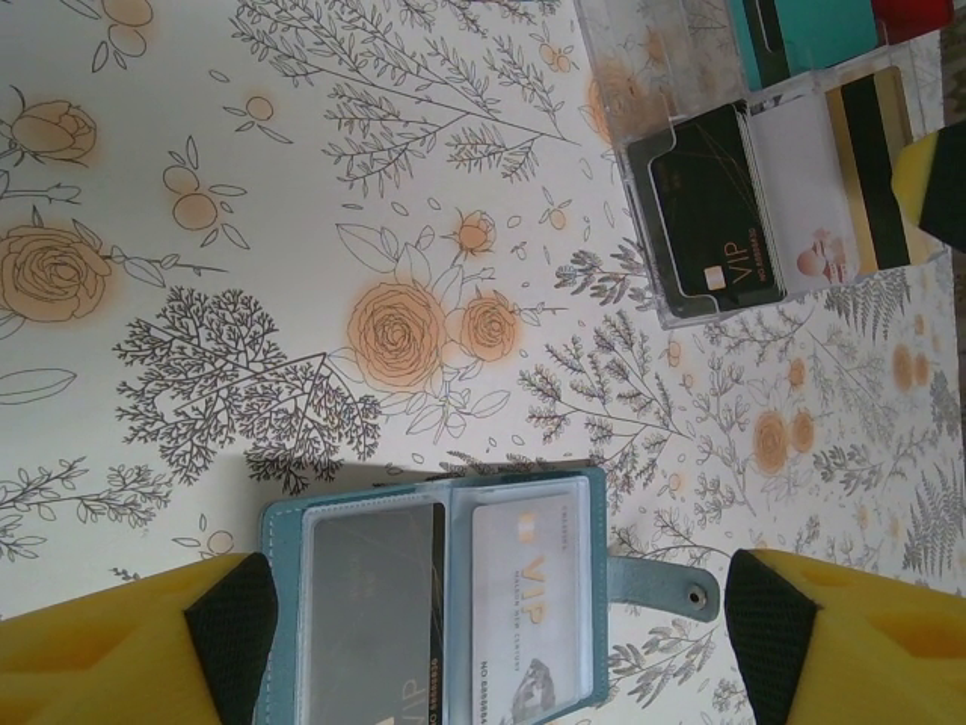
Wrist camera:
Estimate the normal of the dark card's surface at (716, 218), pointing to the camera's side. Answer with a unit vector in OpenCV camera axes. [-0.60, 0.30, -0.74]
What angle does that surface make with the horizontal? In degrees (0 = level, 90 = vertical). 76°
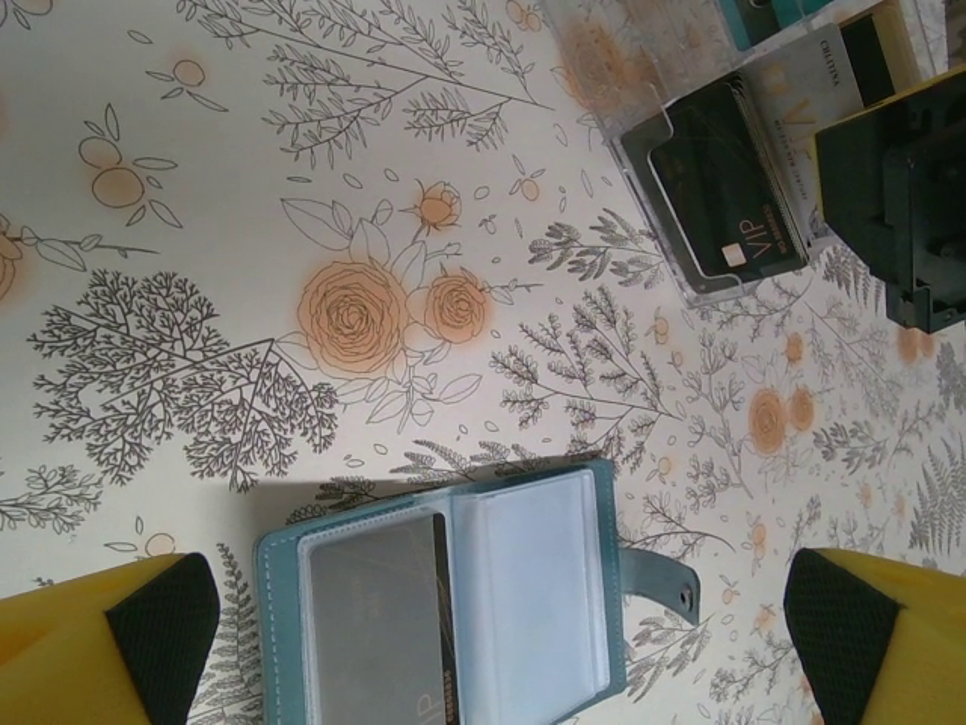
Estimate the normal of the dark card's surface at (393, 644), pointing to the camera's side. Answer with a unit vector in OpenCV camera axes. [0.61, 0.01, -0.79]
